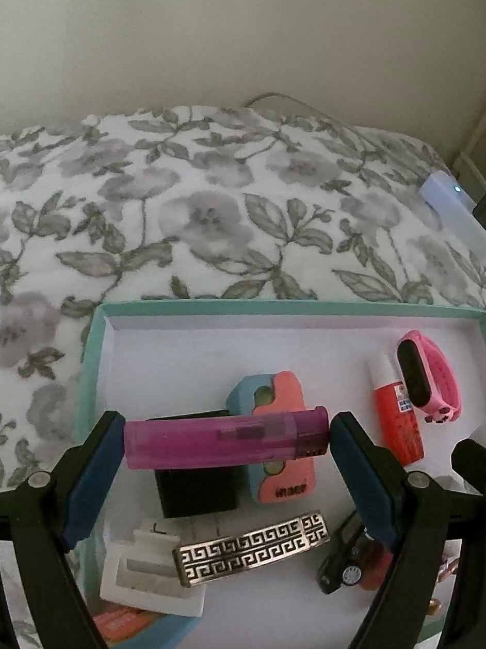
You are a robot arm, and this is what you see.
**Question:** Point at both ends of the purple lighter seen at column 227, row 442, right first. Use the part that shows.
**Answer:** column 329, row 429 and column 124, row 448

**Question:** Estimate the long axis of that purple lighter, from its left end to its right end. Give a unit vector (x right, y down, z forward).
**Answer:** [0.99, -0.09, 0.07]

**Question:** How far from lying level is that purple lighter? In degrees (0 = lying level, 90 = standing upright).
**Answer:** 6 degrees

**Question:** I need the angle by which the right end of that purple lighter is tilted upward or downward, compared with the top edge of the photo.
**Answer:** upward by 5 degrees

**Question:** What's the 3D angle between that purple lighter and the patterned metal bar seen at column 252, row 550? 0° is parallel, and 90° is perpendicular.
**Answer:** 24 degrees

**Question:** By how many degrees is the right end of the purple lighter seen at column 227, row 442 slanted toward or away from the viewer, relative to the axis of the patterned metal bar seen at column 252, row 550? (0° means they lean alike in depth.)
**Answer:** toward the viewer by 24 degrees

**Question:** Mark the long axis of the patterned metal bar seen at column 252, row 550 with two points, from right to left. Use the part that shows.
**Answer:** column 325, row 524 and column 176, row 568

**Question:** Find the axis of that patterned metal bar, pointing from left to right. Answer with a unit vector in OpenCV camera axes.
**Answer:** [0.89, 0.01, 0.45]

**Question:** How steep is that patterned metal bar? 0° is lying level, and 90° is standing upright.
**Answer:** 18 degrees

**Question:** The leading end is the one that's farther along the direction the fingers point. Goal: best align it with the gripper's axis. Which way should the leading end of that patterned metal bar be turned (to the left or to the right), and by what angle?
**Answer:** turn it to the left by 68 degrees

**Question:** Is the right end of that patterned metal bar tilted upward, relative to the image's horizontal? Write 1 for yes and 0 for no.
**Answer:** 1

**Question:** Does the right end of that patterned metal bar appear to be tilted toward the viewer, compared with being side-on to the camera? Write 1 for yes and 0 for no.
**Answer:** 0

